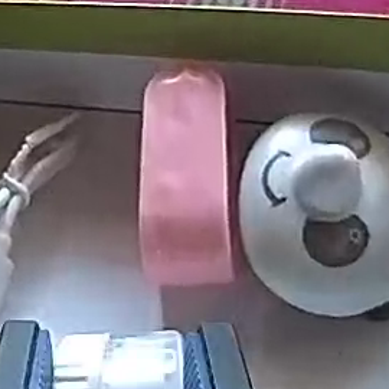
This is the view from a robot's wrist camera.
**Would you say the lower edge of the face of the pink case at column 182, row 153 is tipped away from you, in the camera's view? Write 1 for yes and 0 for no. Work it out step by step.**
Normal (right, down, forward): (-0.15, -0.50, -0.85)
Result: 0

